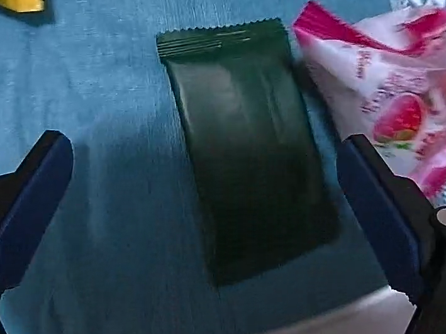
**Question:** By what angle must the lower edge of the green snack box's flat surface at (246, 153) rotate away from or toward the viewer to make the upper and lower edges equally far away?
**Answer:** turn it 1° toward the viewer

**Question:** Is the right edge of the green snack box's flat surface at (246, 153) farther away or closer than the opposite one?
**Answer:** farther away

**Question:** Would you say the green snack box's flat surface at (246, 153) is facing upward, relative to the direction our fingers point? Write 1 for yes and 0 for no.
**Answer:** 1

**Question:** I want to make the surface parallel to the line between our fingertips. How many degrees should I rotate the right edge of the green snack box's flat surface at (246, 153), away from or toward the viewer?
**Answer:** turn it 8° toward the viewer

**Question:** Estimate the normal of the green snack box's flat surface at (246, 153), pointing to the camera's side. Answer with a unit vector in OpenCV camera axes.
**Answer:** (0.20, 0.05, -0.98)

